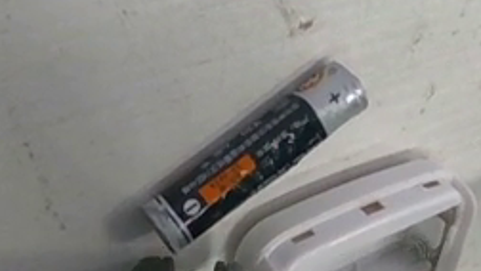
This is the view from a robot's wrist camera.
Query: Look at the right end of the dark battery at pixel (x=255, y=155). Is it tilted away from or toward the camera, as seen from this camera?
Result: away
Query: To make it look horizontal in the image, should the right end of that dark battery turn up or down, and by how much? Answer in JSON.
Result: {"turn": "down", "degrees": 38}
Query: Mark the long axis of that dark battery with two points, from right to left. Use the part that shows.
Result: (x=355, y=76) and (x=156, y=232)
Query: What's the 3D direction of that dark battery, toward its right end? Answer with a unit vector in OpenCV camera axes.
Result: [0.77, -0.60, 0.21]
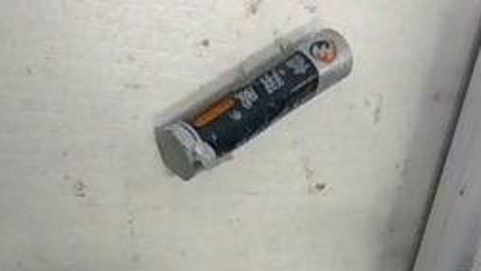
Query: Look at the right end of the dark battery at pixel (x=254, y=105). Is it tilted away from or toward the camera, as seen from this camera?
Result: away
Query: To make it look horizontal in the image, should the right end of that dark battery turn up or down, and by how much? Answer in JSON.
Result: {"turn": "down", "degrees": 33}
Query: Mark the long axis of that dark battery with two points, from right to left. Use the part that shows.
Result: (x=348, y=45) and (x=165, y=163)
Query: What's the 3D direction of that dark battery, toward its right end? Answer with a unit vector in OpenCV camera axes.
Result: [0.71, -0.44, 0.55]
